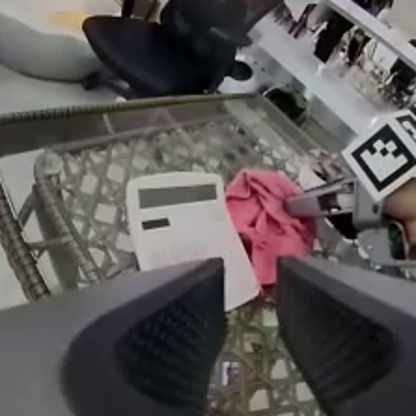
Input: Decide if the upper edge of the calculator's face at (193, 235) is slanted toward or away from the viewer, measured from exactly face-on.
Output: Away
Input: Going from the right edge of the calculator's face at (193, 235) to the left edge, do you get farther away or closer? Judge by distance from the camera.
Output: Closer
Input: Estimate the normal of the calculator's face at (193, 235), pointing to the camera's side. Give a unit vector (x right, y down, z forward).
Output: x=0.51, y=-0.39, z=-0.77
